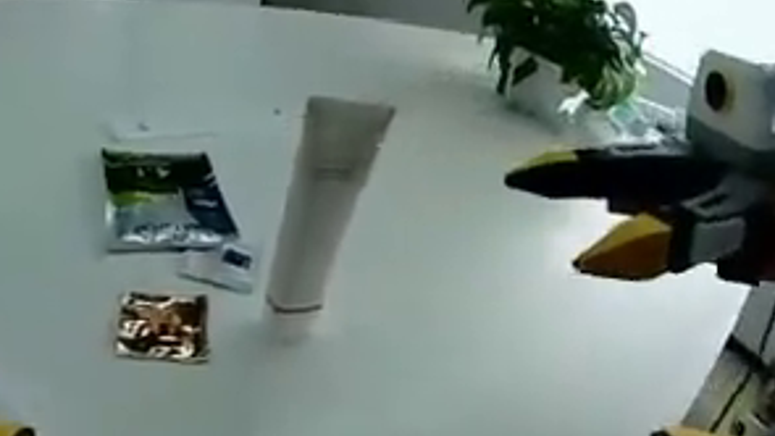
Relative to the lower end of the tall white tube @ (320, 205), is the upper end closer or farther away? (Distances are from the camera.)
Closer
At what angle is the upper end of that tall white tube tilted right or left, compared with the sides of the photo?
Right by 17 degrees
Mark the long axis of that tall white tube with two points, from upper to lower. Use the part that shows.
(355, 93) and (286, 316)
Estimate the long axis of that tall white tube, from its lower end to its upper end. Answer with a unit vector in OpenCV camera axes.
[0.31, -0.83, -0.46]
